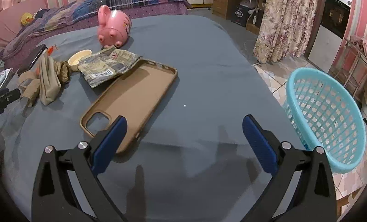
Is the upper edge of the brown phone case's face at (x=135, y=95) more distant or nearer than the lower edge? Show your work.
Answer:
Normal (right, down, forward): [0.03, -0.56, -0.83]
Result: More distant
